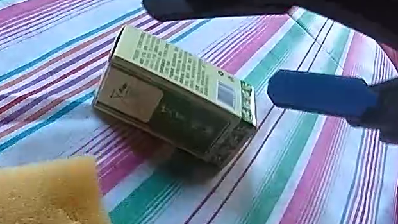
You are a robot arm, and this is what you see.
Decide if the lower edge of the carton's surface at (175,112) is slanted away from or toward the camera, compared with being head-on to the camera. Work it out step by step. Normal (right, down, forward): x=-0.09, y=0.63, z=-0.77
Result: away
